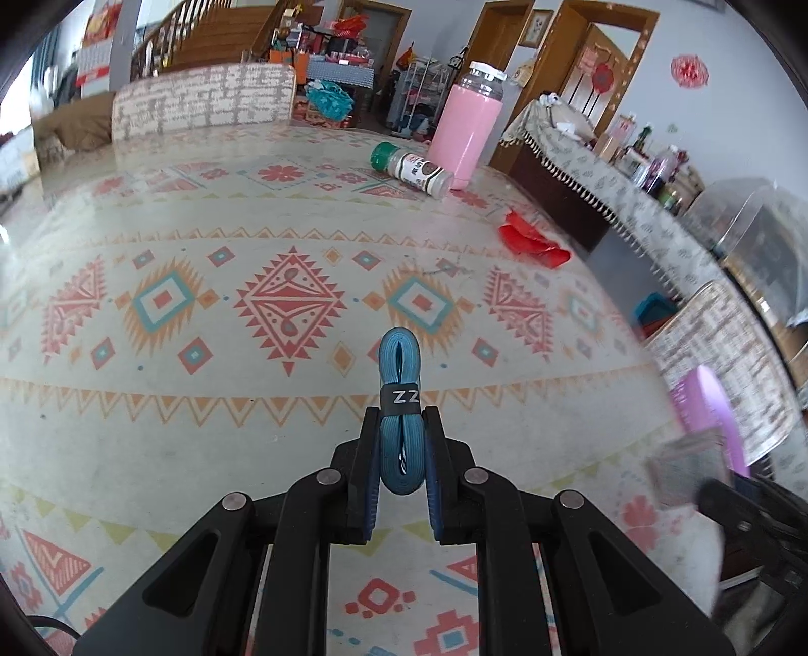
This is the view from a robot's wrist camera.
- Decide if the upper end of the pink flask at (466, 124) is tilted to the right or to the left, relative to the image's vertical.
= right
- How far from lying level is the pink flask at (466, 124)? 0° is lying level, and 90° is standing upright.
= 87 degrees
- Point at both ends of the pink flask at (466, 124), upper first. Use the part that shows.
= (488, 64) and (444, 185)
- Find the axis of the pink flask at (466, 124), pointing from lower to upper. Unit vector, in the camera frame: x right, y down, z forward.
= (0.26, -0.68, -0.69)
